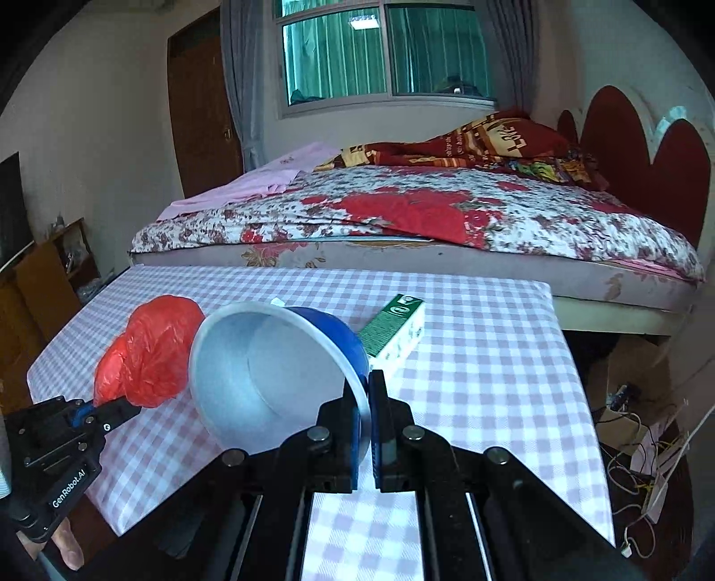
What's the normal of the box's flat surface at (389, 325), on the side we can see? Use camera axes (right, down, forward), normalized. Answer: (-0.11, -0.86, -0.51)
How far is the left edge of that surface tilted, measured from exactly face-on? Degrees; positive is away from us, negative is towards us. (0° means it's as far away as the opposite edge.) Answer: 4
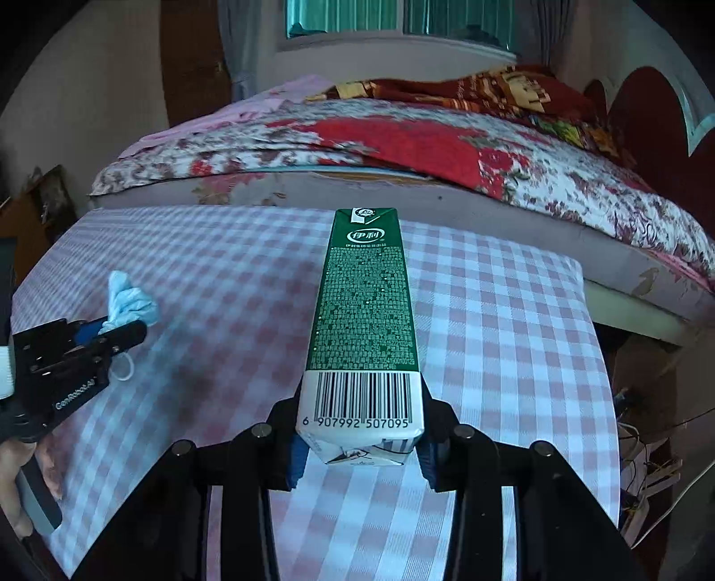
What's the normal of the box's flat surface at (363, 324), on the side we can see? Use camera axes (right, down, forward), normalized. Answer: (-0.06, -0.71, -0.70)
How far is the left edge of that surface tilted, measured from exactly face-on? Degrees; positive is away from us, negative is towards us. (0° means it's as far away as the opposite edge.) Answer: 3
